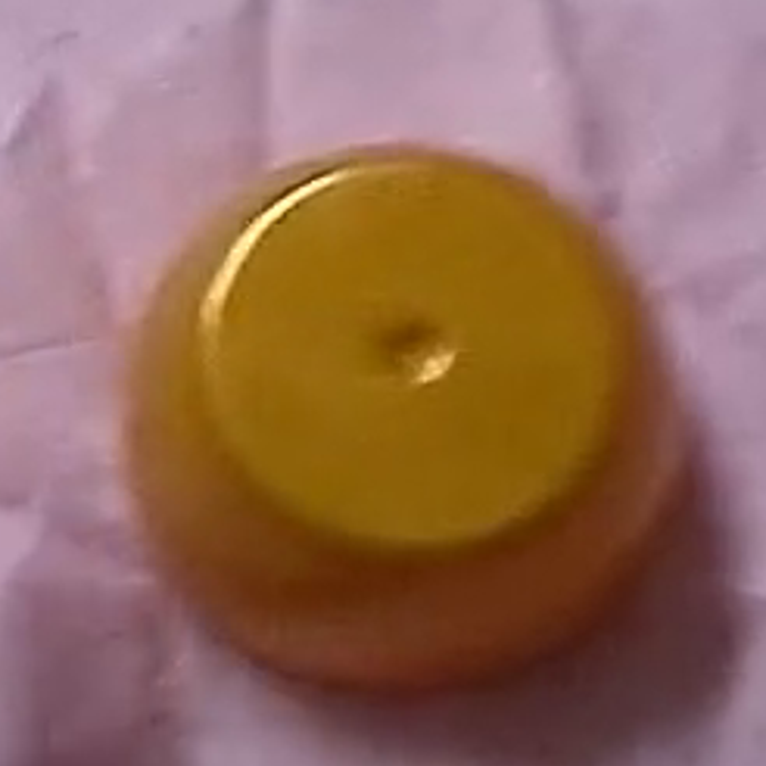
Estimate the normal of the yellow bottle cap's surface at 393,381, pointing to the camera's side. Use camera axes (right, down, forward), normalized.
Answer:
(0.01, -0.24, -0.97)
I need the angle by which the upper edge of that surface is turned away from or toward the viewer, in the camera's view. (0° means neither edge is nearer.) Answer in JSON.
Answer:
{"direction": "away", "degrees": 14}
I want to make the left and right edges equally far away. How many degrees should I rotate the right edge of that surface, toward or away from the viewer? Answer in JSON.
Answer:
{"turn": "toward", "degrees": 1}
